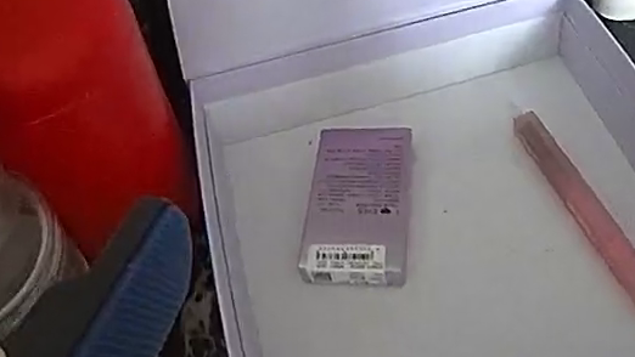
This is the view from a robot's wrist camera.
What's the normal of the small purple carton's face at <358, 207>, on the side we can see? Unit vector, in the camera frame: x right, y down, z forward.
(-0.16, -0.59, -0.79)

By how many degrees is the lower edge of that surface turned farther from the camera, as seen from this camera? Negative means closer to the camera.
-34

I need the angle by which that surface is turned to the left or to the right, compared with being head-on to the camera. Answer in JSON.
{"direction": "left", "degrees": 9}

